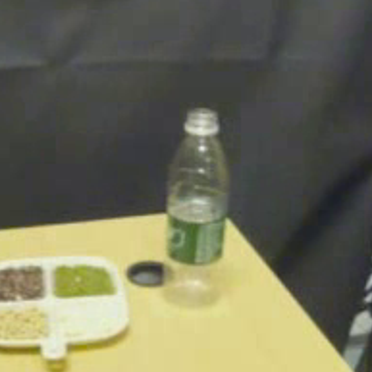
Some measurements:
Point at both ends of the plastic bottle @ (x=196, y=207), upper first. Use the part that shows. (x=202, y=108) and (x=188, y=305)
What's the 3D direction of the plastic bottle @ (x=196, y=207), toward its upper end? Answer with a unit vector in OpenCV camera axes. x=0.05, y=-0.97, z=-0.25
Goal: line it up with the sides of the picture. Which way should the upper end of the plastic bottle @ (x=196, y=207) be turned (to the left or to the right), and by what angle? Turn it to the left by 4 degrees.
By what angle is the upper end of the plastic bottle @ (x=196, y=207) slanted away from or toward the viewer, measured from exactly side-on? Toward the viewer by 17 degrees.
